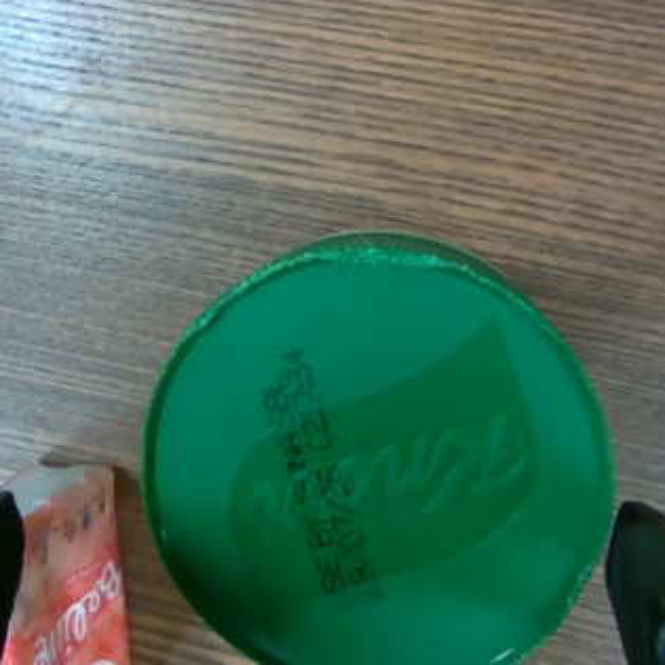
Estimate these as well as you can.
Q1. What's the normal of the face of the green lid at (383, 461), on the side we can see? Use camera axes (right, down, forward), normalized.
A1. x=-0.08, y=0.17, z=-0.98

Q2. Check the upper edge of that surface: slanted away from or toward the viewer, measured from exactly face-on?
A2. toward

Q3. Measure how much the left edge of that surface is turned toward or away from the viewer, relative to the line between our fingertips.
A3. 6 degrees away

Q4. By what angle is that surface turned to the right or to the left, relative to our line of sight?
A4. 1 degree left

